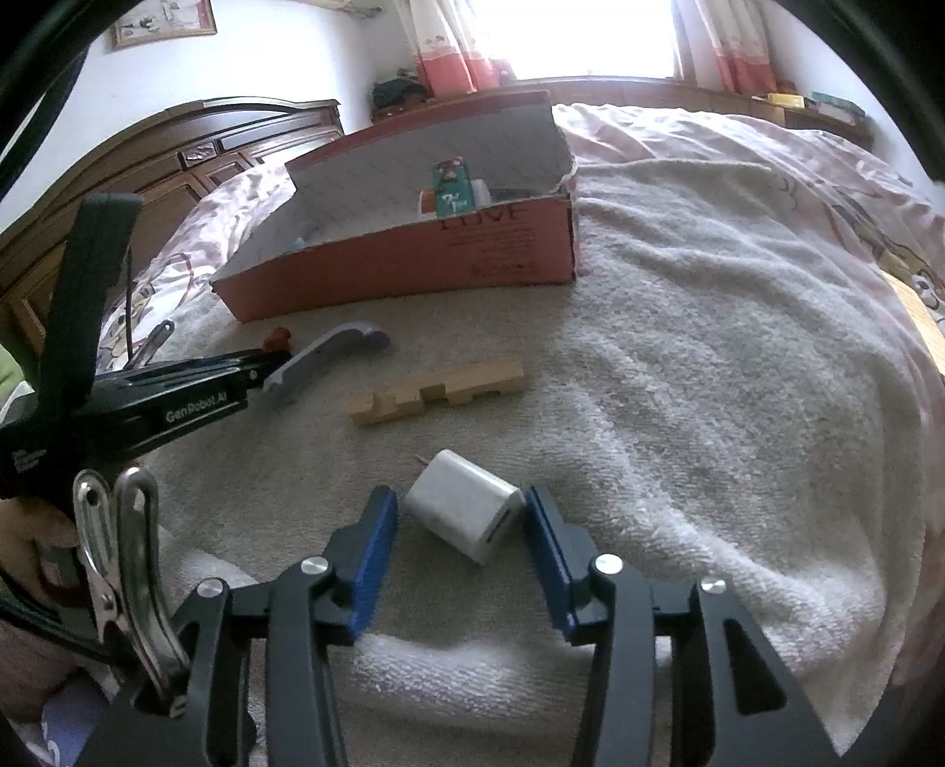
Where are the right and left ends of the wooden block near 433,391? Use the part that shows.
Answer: 523,369 and 343,415
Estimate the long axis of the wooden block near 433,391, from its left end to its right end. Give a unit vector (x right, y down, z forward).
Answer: x=0.96, y=-0.24, z=-0.12
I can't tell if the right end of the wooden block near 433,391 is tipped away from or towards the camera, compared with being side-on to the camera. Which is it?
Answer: towards the camera
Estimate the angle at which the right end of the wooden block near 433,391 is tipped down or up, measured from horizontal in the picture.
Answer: up by 14 deg
